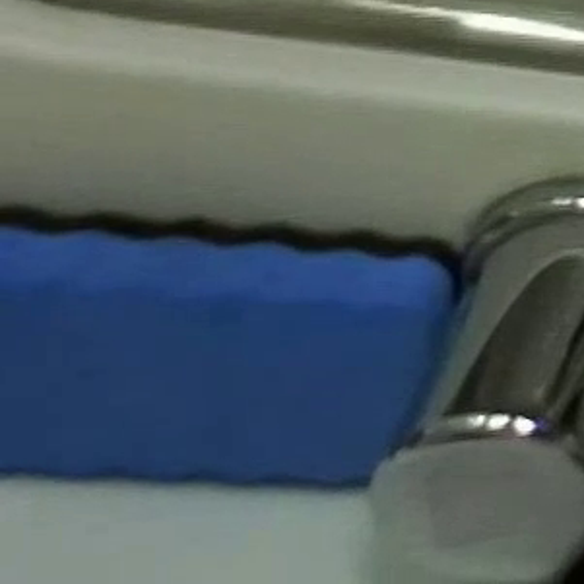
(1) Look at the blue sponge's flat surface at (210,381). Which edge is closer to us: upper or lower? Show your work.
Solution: Normal (right, down, forward): [-0.36, 0.64, -0.67]
Result: Upper.
